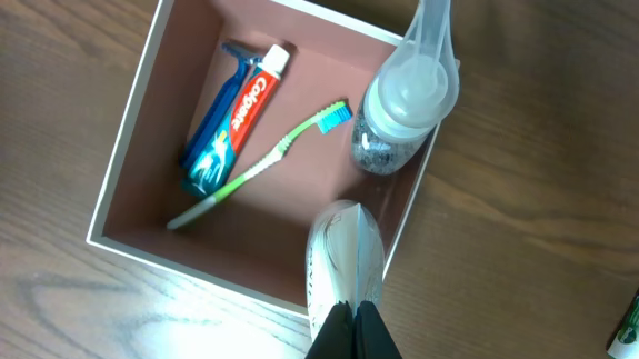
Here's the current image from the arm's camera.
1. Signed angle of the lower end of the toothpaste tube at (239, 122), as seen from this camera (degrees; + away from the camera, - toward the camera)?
7
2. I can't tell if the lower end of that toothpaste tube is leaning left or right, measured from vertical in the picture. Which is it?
Left
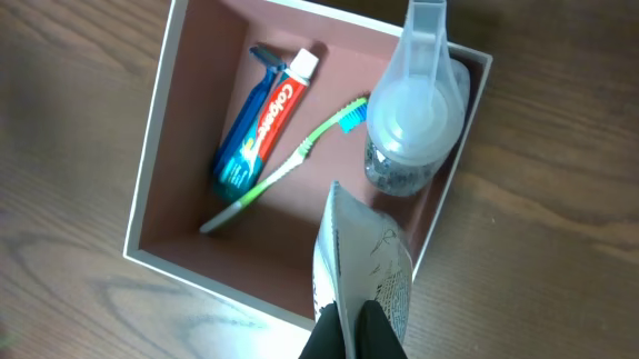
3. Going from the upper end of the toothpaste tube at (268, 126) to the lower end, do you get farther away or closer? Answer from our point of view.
Farther away
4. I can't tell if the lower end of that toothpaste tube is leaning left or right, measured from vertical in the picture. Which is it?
Left
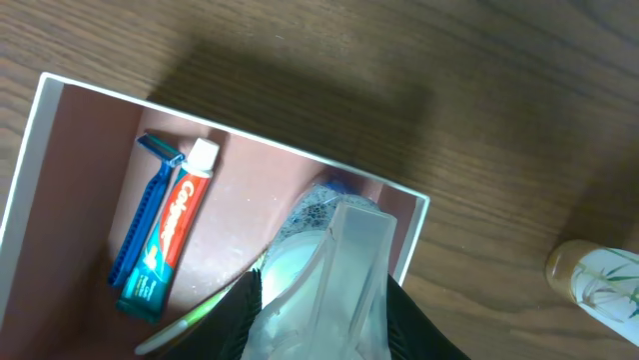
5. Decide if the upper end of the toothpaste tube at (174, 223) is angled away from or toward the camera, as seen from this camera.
Toward the camera
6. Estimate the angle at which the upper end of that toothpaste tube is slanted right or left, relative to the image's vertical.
23° right
